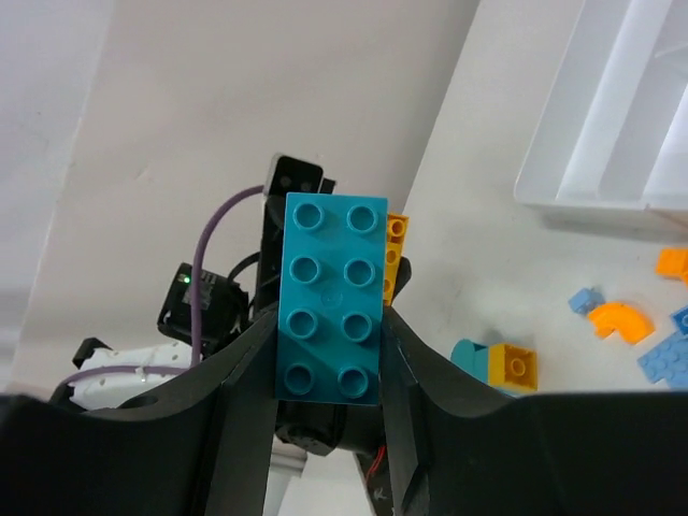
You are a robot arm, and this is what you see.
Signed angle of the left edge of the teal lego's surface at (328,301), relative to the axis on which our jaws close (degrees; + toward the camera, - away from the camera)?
1
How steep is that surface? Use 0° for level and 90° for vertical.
76 degrees
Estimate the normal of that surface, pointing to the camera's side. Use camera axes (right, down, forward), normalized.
[0.01, -0.12, -0.99]
